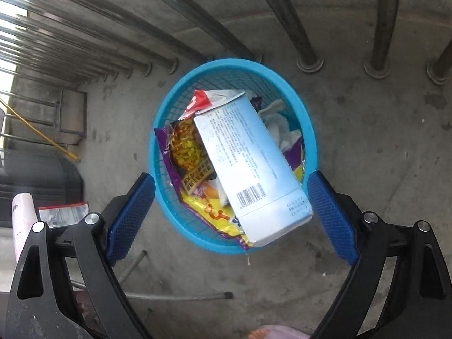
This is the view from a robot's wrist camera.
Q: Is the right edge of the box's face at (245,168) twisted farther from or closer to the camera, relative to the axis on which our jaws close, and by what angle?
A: closer by 13 degrees
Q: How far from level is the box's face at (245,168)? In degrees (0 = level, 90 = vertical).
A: 25 degrees
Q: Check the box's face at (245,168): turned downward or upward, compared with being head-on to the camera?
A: up
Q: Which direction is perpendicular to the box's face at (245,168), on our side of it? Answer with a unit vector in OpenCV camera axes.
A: x=-0.26, y=-0.28, z=-0.92
